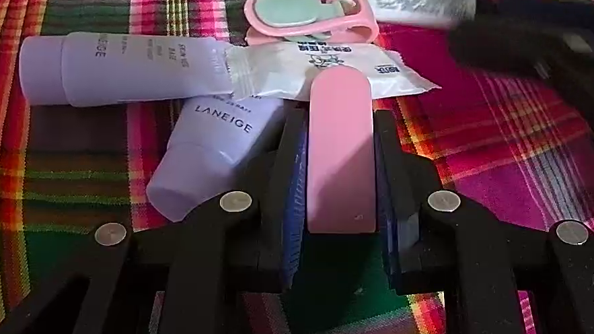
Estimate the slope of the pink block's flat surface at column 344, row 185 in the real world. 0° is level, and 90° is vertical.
19 degrees

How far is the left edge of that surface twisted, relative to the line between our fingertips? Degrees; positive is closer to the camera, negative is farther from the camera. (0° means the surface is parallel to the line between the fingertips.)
5

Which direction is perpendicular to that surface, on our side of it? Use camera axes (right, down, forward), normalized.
(0.00, -0.09, -1.00)

